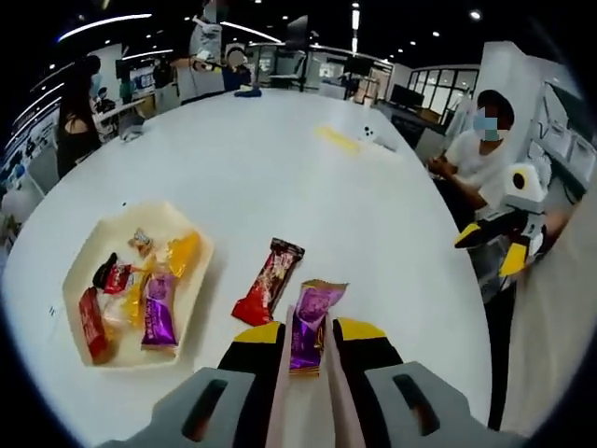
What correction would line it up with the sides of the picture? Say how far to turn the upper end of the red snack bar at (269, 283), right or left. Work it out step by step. Ends: upper (291, 241); lower (248, 324)
Result: turn it left by 28 degrees
